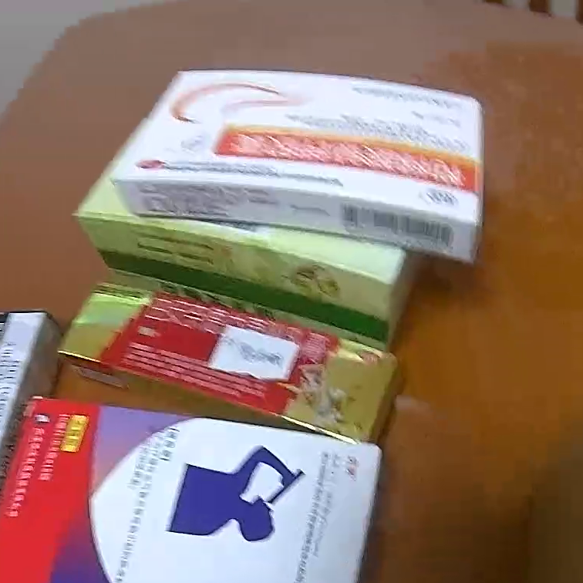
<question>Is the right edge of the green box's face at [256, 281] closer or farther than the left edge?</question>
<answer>closer</answer>
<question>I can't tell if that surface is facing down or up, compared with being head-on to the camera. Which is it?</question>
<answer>down</answer>
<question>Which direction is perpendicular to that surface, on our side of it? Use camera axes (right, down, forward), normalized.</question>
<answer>x=-0.37, y=0.73, z=-0.57</answer>
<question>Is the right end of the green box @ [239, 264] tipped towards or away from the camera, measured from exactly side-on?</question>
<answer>towards</answer>
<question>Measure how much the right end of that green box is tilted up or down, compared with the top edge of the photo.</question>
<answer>down by 13 deg</answer>
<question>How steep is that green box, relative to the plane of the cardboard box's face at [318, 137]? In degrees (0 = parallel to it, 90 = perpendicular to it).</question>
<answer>0 deg</answer>
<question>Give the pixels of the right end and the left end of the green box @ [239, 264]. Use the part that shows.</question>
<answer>[404, 310] and [71, 234]</answer>
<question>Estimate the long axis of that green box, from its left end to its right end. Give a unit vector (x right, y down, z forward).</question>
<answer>x=0.93, y=0.24, z=-0.28</answer>
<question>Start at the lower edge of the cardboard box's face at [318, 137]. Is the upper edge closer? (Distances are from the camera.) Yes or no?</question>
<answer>no</answer>
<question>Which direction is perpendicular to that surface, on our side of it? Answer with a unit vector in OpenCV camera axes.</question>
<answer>x=-0.08, y=-0.60, z=-0.80</answer>
